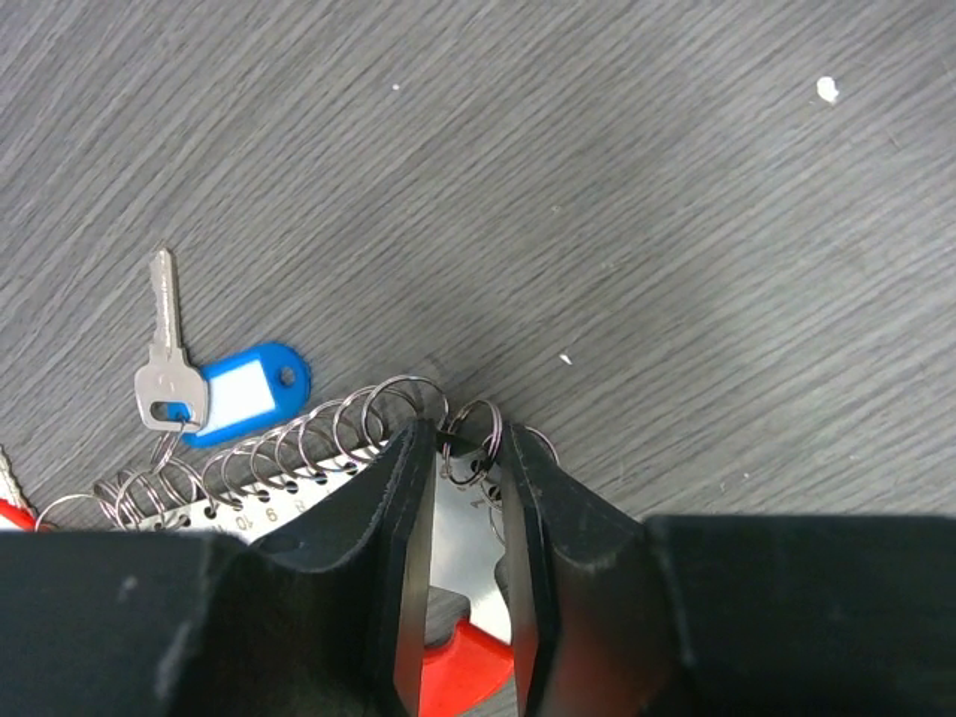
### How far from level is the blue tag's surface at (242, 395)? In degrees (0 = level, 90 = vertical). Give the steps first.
Normal (right, down, forward): x=-0.30, y=0.17, z=-0.94
Up: x=-0.22, y=0.20, z=-0.95
Result: 5°.

